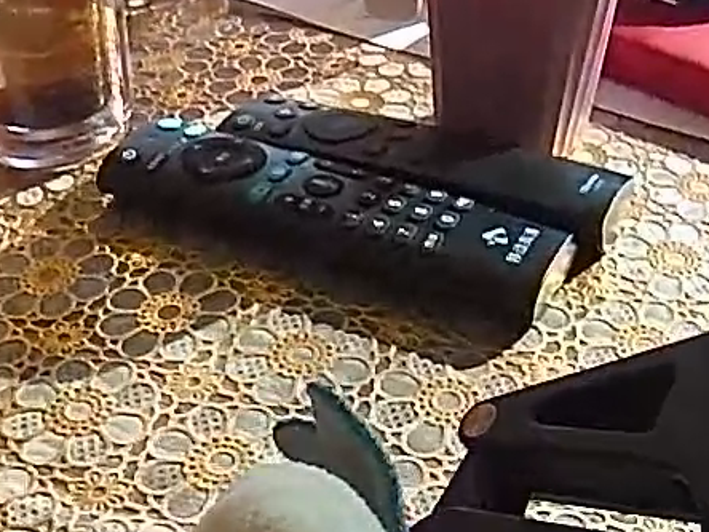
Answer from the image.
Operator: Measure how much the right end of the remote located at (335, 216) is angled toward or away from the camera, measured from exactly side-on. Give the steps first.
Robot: Ends: right (562, 293); left (107, 145)
Axis, left to right (right, down, forward): [0.88, 0.30, -0.36]
Result: Toward by 24 deg
